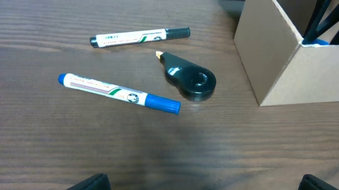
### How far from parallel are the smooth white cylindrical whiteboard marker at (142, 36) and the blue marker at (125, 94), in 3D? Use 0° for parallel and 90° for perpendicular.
32 deg

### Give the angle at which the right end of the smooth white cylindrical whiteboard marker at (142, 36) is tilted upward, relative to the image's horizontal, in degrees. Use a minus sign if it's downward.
6

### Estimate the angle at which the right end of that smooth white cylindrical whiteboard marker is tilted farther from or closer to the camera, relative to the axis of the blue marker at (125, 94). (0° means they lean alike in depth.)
farther by 26 deg

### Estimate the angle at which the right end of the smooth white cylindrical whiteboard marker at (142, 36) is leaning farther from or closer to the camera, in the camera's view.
farther by 7 deg

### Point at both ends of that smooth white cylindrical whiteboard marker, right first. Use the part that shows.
(190, 31) and (90, 42)

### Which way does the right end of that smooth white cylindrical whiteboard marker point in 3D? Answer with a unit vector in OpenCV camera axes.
(0.96, -0.20, 0.19)

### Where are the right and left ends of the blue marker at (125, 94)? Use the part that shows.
(180, 108) and (58, 77)

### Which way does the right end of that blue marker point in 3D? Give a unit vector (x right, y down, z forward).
(0.96, 0.24, -0.15)

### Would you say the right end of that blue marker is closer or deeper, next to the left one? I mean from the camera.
closer

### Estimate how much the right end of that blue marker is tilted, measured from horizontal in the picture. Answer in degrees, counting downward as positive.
14

